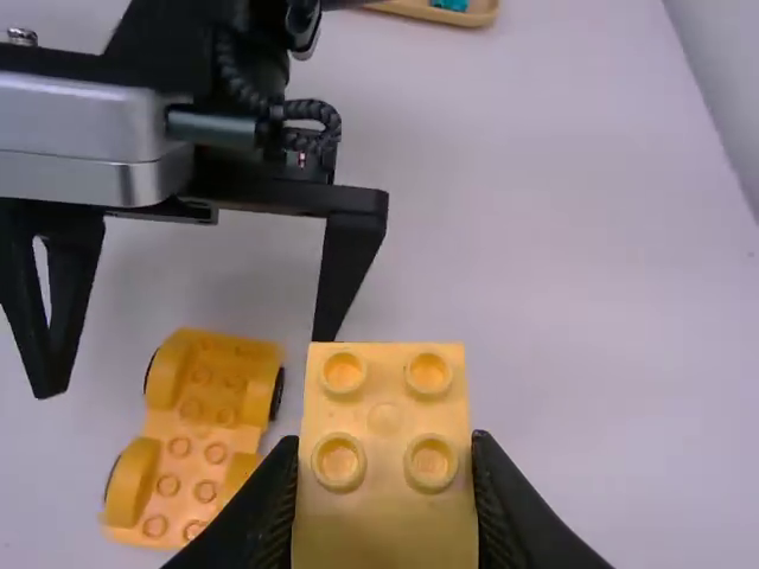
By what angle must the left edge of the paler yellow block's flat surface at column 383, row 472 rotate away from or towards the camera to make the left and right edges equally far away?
turn it 1° away from the camera
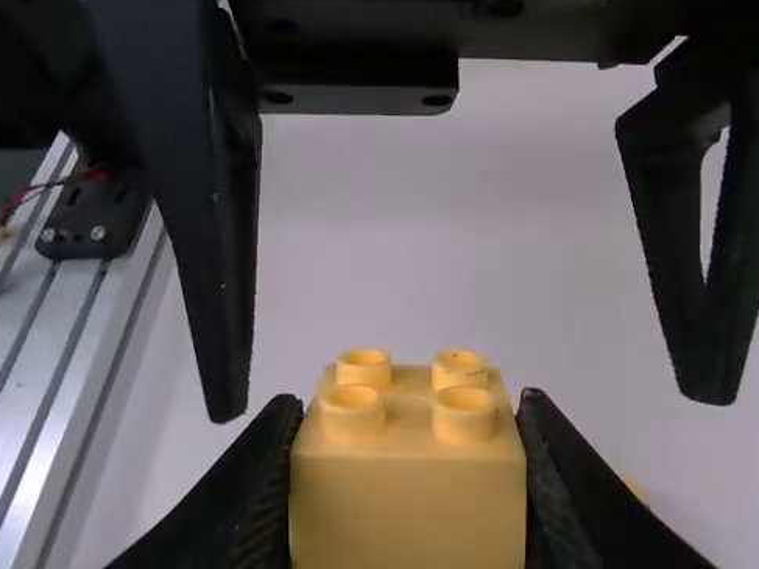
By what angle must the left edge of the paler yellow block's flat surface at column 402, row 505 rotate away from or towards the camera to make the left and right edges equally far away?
turn it 2° towards the camera
